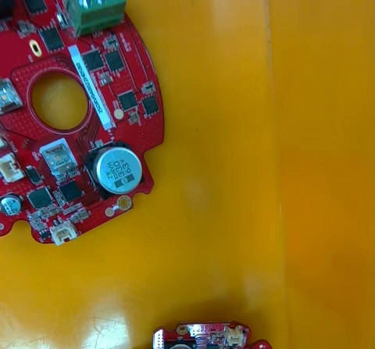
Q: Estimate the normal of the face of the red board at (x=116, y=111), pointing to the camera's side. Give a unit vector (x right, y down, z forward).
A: [0.44, 0.09, -0.89]
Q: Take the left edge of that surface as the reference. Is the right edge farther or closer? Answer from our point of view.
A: Farther
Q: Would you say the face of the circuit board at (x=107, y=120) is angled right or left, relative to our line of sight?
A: Right
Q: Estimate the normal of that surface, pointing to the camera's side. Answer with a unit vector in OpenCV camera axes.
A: [0.44, 0.09, -0.89]
